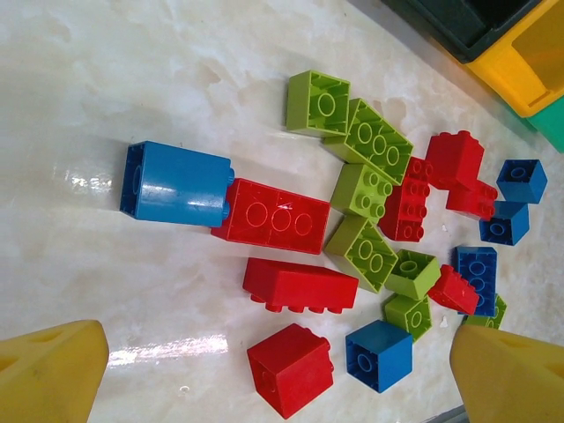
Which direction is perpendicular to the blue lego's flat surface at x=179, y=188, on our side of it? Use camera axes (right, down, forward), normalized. [0.59, 0.08, -0.81]
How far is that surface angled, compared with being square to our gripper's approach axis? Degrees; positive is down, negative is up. -20
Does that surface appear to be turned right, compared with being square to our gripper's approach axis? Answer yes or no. yes
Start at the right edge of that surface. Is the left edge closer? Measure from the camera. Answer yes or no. yes
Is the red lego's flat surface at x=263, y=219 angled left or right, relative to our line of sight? right
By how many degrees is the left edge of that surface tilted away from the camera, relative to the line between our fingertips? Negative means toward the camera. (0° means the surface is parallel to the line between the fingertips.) -35
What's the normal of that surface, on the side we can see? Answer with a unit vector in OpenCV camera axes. [0.58, 0.19, -0.79]
